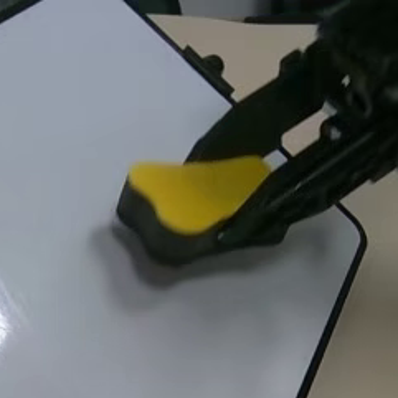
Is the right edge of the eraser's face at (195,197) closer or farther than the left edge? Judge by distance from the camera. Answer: farther
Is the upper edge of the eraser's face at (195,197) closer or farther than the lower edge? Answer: farther
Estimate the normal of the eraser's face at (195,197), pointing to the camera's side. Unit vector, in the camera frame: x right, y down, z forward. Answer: [0.37, -0.71, -0.60]
